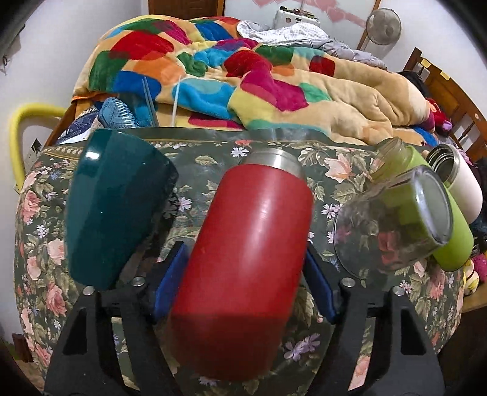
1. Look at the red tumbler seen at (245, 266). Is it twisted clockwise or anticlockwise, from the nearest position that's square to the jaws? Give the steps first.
Ends: upper (284, 151); lower (201, 375)
Axis, lower to upper (right, down, forward): x=0.34, y=-0.86, z=0.39
Fingers: x=-0.01, y=-0.27, z=0.96
Result: Clockwise
